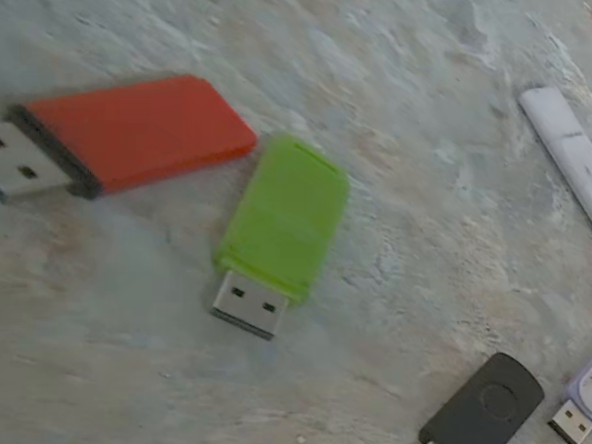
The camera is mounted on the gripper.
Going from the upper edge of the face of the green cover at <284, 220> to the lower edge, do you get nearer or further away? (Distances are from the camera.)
Nearer.
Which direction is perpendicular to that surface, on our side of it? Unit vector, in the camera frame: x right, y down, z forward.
[0.30, -0.49, -0.82]
